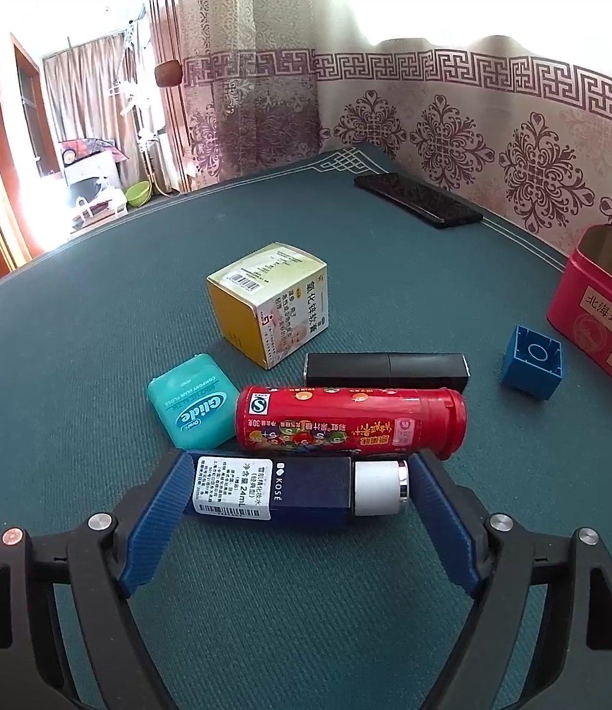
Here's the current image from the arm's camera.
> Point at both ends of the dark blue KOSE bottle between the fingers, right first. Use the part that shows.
(408, 492) and (184, 482)
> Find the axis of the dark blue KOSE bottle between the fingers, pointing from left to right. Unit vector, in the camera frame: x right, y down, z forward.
x=1.00, y=0.00, z=-0.10
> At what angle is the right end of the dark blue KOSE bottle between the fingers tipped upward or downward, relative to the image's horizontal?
down by 3°
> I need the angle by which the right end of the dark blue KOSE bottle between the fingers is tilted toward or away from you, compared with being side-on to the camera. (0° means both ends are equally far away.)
toward by 7°
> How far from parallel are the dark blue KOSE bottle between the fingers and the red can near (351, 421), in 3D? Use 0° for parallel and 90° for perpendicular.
2°
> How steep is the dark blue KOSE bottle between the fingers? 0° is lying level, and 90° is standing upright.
1°
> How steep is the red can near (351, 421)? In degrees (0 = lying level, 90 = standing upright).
0°
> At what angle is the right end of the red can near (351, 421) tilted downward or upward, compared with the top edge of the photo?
0°
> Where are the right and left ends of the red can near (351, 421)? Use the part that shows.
(466, 419) and (235, 419)
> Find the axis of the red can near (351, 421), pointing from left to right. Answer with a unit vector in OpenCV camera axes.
x=1.00, y=0.00, z=-0.06
